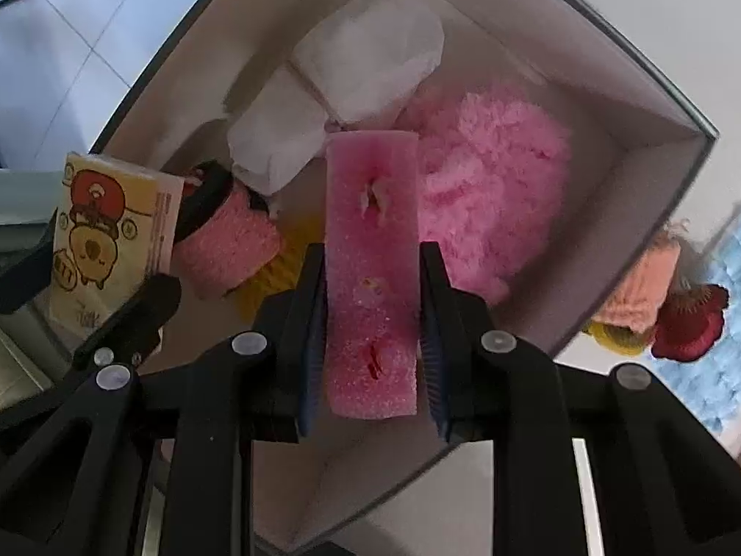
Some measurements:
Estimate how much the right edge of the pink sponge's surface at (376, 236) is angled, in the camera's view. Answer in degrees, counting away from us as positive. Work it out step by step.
Normal (right, down, forward): (-0.02, 0.07, -1.00)
Result: 0
